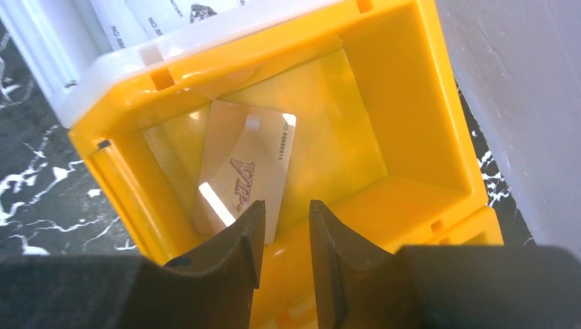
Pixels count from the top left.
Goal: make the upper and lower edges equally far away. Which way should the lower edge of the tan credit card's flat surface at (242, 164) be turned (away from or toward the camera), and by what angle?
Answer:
Turn it toward the camera by 3°.
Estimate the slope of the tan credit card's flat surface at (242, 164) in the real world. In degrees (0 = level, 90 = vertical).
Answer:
7°.
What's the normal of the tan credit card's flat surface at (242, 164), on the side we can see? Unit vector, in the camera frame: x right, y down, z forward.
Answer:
x=0.13, y=0.05, z=-0.99
